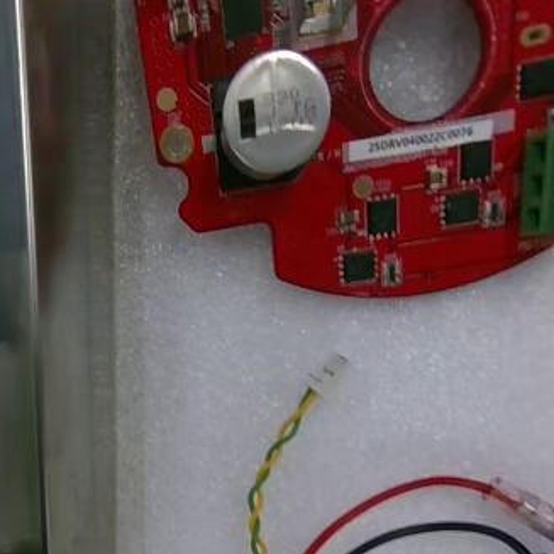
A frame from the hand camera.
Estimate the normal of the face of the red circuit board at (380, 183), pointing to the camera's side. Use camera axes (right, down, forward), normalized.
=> x=0.11, y=0.06, z=-0.99
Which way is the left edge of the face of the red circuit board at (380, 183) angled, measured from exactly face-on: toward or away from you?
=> toward me
